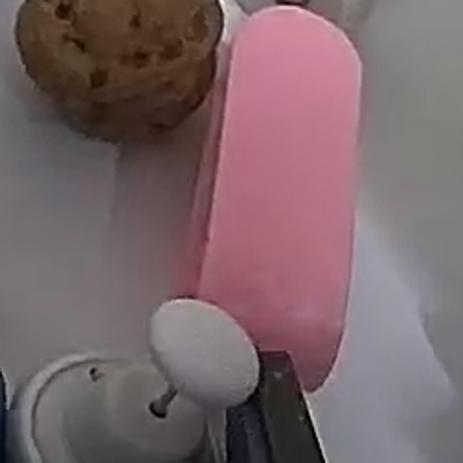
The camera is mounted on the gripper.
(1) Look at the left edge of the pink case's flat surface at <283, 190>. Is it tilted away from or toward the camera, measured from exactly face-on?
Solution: Toward
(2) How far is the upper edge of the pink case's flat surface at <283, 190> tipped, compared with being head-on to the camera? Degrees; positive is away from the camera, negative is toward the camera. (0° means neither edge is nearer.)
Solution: 25
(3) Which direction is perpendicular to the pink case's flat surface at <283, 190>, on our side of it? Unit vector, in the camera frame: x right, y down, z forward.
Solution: x=0.30, y=-0.37, z=-0.88
